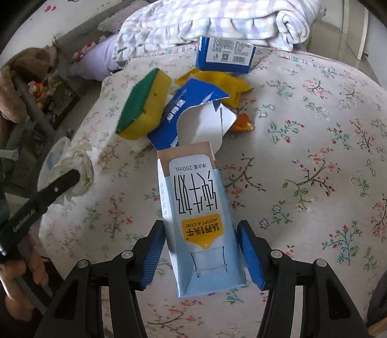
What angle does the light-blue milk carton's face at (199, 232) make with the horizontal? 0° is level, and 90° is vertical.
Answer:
14°
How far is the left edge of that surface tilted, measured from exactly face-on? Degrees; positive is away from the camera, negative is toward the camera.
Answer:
0
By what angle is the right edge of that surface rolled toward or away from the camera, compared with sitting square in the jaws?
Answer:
1° away from the camera
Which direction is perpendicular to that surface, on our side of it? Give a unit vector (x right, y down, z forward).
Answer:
x=-0.04, y=-0.41, z=-0.91
